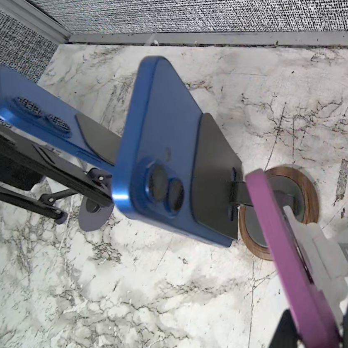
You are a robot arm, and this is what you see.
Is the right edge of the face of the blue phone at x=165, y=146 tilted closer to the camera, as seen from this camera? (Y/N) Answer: N
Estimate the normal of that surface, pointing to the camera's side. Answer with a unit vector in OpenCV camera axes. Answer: (0.88, -0.05, -0.47)
